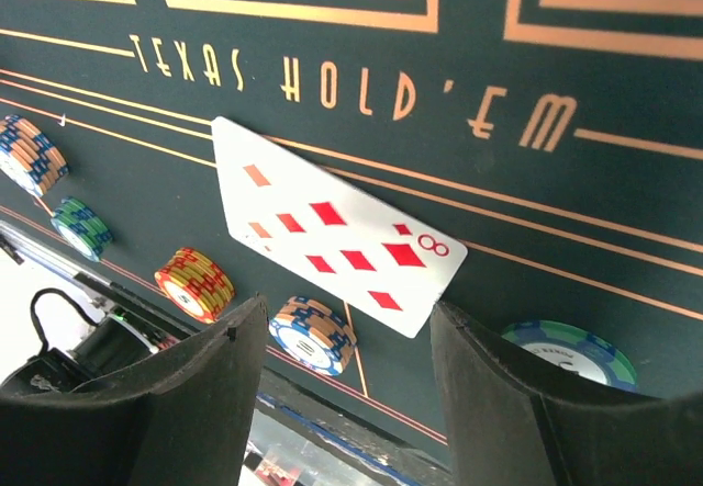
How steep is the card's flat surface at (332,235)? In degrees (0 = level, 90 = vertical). 0 degrees
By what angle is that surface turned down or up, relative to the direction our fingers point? 2 degrees down
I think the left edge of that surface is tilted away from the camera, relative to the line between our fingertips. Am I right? Yes
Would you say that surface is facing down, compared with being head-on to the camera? Yes
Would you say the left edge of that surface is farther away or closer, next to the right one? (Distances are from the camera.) Farther away
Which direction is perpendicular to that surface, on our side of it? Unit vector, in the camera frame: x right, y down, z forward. [-0.51, 0.66, -0.55]
